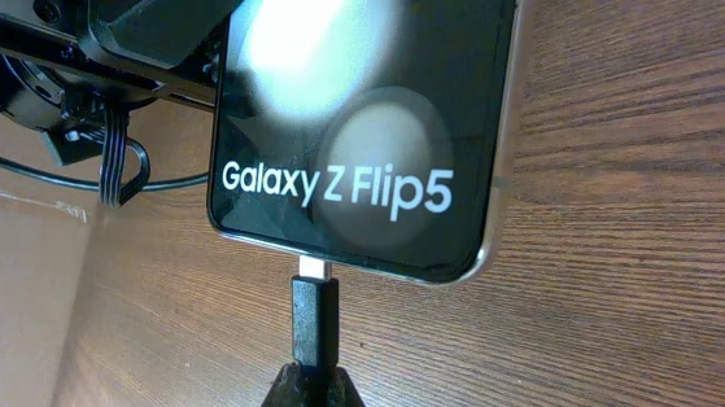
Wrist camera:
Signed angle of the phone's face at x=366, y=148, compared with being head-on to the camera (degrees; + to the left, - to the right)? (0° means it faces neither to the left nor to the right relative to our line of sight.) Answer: 30
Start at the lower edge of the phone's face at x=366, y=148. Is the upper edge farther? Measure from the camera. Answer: yes
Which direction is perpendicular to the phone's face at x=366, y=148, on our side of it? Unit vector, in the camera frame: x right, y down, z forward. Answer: (-0.49, -0.08, -0.87)
